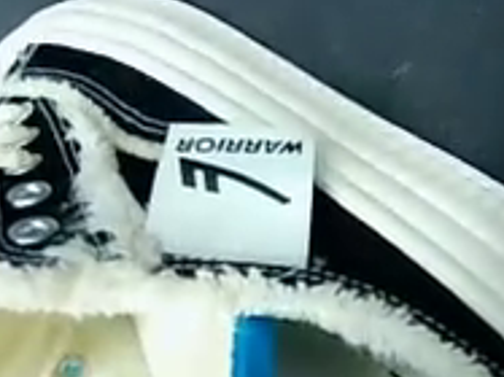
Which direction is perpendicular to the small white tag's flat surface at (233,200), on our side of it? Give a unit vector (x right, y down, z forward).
[-0.10, -0.55, -0.83]
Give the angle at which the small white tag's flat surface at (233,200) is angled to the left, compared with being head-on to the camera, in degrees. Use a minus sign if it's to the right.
9
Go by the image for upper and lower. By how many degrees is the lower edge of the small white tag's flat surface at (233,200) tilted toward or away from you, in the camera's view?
33° toward me
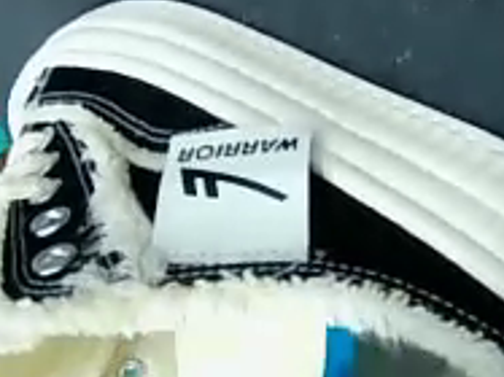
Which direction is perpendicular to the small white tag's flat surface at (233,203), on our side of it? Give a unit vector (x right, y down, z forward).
[-0.27, -0.46, -0.84]
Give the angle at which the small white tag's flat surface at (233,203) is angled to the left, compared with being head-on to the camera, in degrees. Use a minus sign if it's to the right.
19
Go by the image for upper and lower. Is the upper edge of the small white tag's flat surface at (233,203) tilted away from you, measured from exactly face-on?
yes
